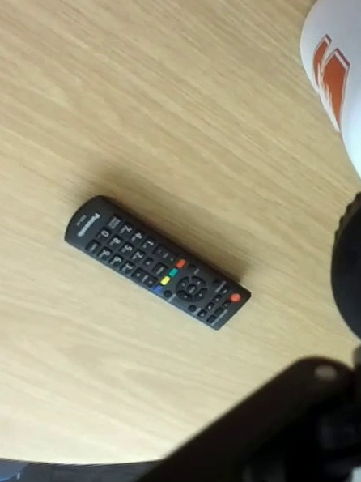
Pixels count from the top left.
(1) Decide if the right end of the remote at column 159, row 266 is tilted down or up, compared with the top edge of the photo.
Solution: down
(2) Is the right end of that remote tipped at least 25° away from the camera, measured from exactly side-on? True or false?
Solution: false
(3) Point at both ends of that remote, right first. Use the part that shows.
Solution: column 237, row 316 and column 74, row 213
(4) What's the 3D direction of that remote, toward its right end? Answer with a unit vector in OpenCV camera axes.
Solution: (0.79, 0.55, 0.27)
